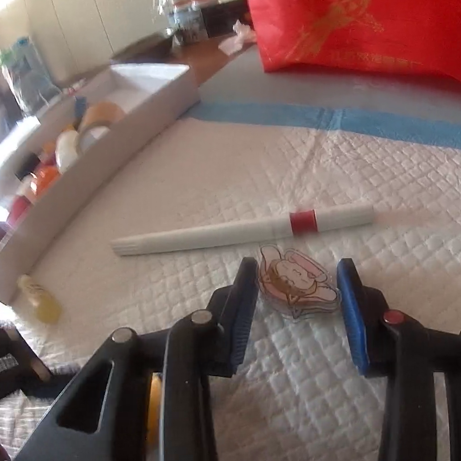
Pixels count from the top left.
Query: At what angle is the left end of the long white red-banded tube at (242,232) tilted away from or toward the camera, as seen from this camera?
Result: 20 degrees away
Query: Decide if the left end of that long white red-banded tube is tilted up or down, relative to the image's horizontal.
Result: Down
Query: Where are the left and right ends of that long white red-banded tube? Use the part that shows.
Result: (111,248) and (373,209)
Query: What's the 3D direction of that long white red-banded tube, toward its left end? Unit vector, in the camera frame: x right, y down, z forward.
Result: (-0.94, 0.15, 0.30)
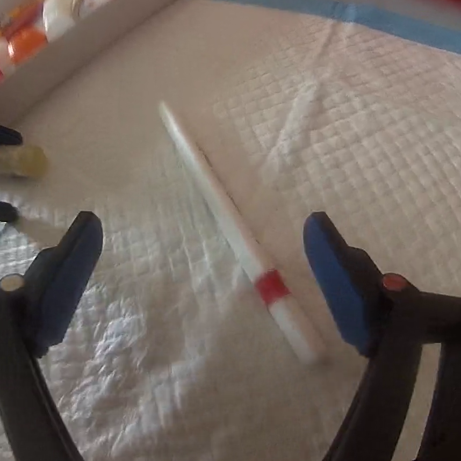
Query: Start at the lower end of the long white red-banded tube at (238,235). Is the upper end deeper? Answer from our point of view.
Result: Yes
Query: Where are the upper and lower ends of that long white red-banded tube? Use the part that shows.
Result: (160,102) and (317,363)
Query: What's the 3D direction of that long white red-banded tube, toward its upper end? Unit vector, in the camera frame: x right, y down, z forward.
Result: (-0.47, -0.81, 0.36)
